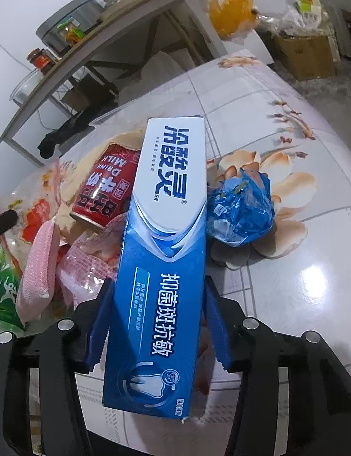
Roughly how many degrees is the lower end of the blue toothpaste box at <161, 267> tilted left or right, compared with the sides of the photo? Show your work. Ends: lower <147, 416>; upper <175, 115>
Result: Left by 5 deg.
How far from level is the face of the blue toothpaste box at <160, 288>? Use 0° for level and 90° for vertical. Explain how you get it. Normal (right, down, forward): [-0.02, -0.43, -0.90]
Up: [-0.50, -0.48, -0.72]
Result: 30 deg.
